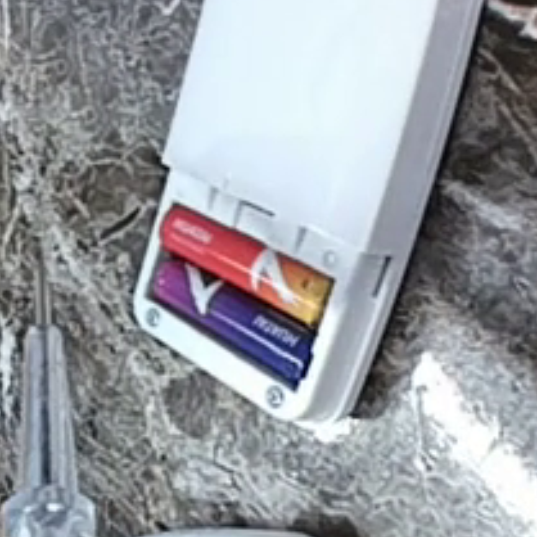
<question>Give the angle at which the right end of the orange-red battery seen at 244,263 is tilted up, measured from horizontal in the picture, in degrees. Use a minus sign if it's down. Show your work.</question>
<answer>Ends: right 325,306; left 163,220
Result: -28</answer>
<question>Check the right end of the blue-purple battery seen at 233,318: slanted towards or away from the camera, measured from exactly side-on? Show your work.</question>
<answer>Ends: right 311,365; left 155,271
Axis, left to right (right, down, forward): [0.72, 0.38, -0.58]
Result: Towards the camera</answer>
